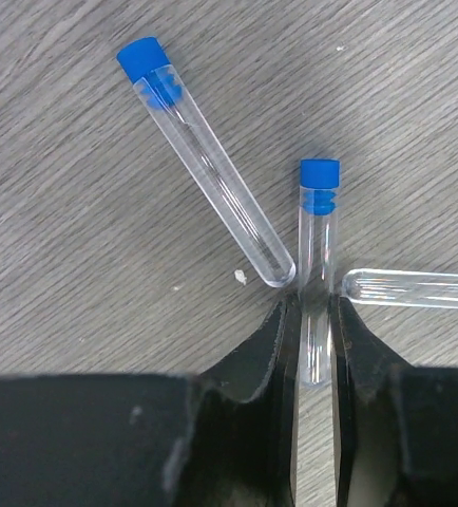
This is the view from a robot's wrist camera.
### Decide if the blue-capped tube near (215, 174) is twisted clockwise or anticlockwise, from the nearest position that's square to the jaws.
Anticlockwise

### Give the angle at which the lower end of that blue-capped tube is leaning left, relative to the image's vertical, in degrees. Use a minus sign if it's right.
-32

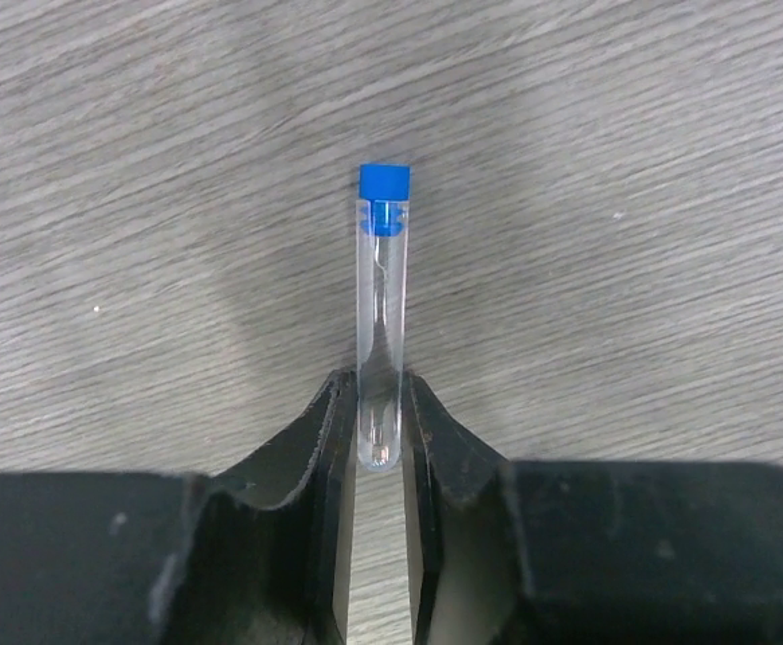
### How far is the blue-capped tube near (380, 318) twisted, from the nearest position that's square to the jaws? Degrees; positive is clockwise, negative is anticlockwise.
0

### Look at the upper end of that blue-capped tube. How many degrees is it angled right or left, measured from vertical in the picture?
0°

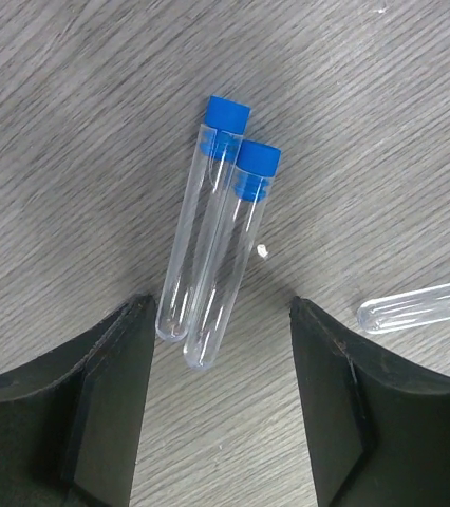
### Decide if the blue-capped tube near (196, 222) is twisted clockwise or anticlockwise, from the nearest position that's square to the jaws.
Clockwise

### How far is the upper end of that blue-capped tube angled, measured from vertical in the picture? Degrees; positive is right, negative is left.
14

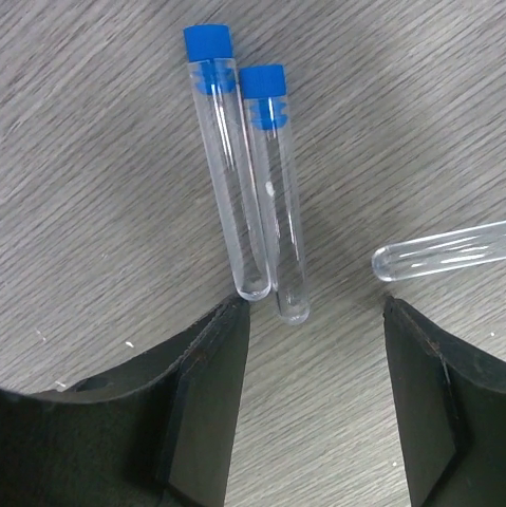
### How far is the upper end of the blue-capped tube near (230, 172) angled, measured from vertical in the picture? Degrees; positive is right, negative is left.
-11

